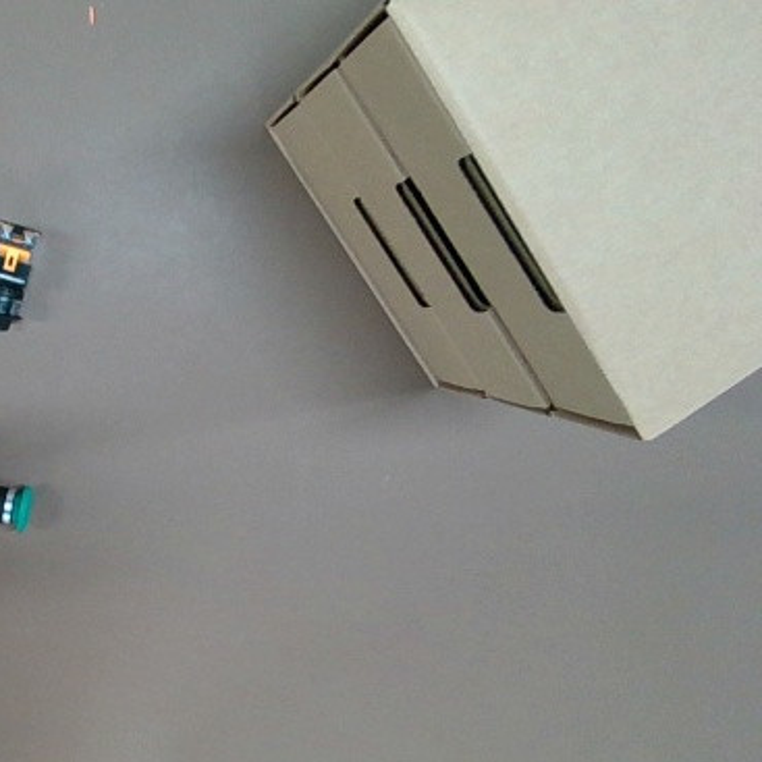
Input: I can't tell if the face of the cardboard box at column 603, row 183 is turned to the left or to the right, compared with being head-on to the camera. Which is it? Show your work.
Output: Normal (right, down, forward): (0.32, 0.11, -0.94)
Result: To the right.
